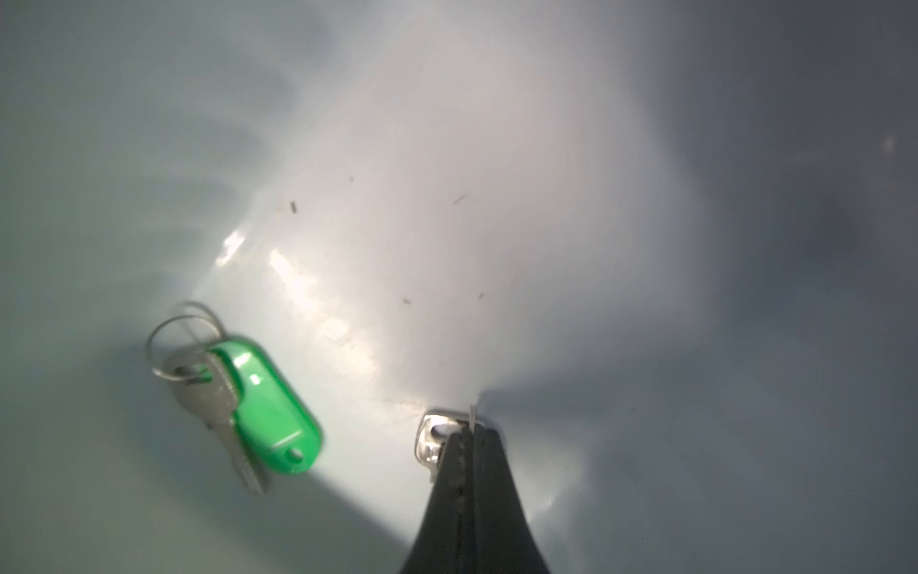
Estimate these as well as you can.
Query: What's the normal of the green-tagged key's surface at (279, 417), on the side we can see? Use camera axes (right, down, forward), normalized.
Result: x=-0.06, y=0.25, z=-0.97
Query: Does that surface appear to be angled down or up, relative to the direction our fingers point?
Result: Up.
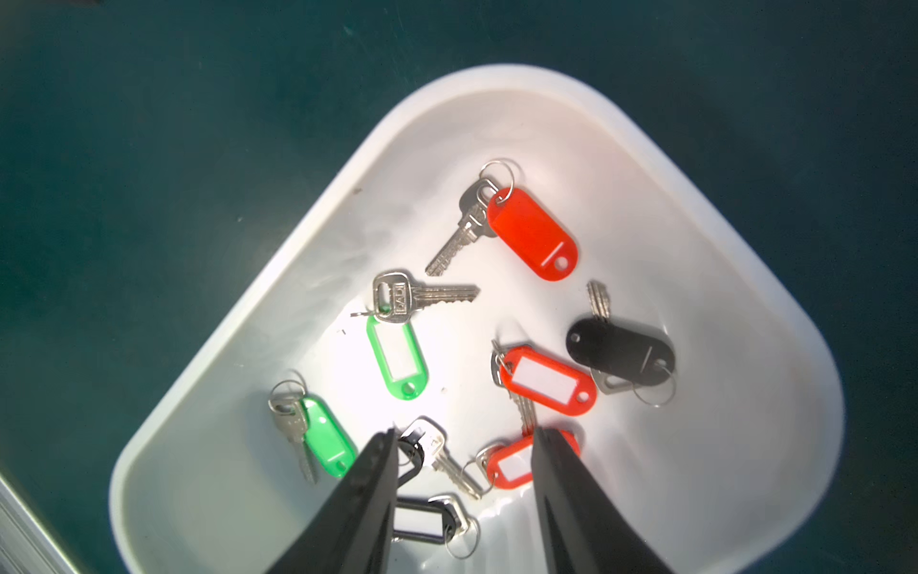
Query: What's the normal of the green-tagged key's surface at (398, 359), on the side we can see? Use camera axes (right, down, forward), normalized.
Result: x=-0.14, y=0.18, z=-0.97
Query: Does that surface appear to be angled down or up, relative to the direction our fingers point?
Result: Up.
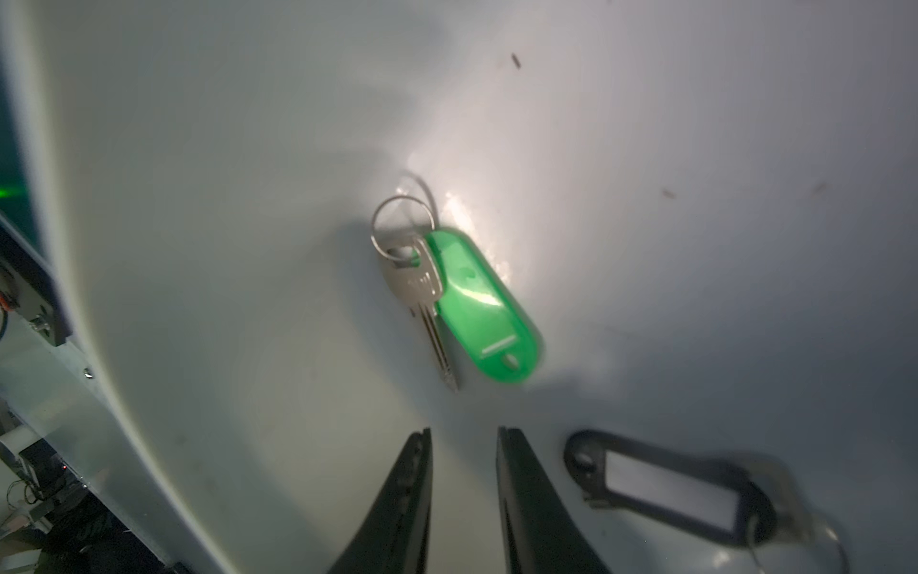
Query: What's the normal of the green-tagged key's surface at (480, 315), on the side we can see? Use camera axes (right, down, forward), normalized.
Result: x=-0.33, y=0.44, z=-0.84
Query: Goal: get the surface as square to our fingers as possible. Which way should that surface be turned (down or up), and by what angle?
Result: 0 degrees.
